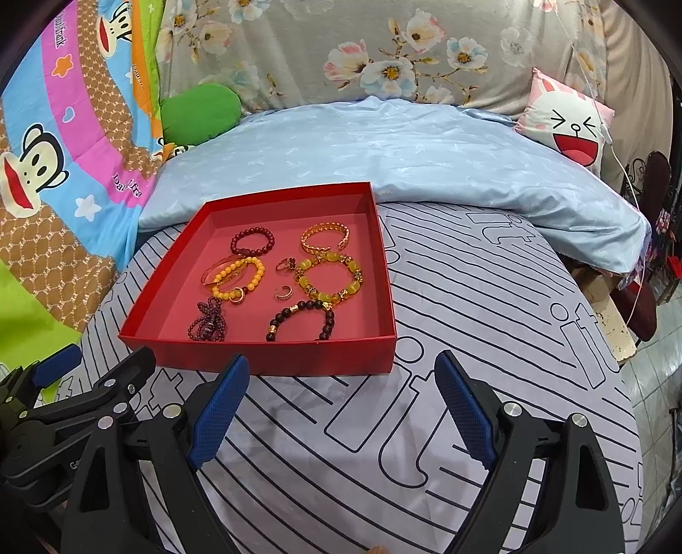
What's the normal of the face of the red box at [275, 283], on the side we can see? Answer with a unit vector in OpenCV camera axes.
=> x=-0.08, y=-0.72, z=-0.69
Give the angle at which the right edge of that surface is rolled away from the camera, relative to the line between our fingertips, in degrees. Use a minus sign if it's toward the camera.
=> -5
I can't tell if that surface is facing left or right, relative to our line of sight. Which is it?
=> Left.
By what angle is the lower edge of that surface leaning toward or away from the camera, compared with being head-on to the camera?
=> Toward the camera by 47 deg.
